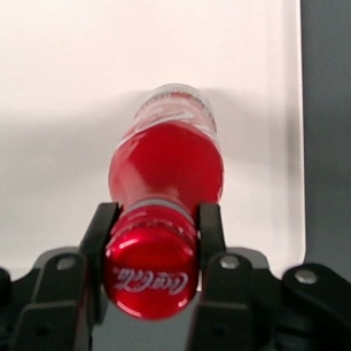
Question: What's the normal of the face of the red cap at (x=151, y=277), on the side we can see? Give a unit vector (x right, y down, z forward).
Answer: (-0.01, 0.27, -0.96)

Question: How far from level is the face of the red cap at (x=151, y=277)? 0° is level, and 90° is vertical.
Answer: 5 degrees

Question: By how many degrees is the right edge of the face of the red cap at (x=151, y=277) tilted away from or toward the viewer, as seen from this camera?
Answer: 4 degrees toward the viewer

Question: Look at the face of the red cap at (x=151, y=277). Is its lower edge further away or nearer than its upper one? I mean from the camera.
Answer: further away

